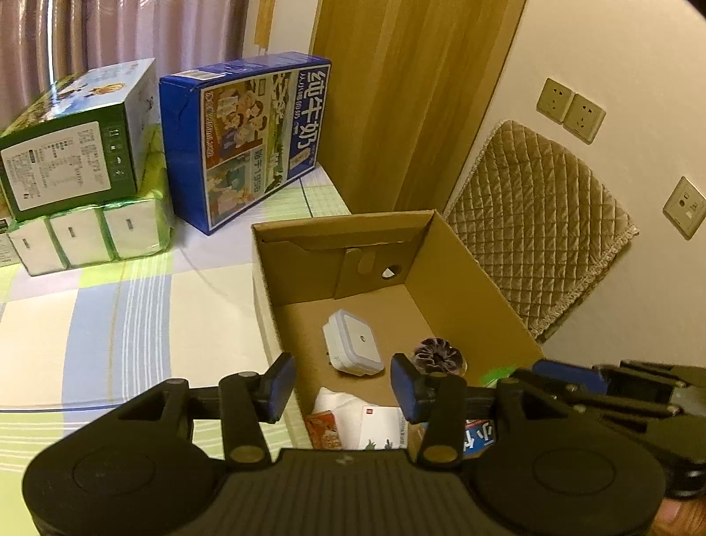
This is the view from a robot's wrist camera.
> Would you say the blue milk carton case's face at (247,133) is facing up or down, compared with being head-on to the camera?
Down.
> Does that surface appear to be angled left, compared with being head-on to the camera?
No.
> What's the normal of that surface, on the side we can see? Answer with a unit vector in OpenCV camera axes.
x=0.85, y=0.47, z=-0.25
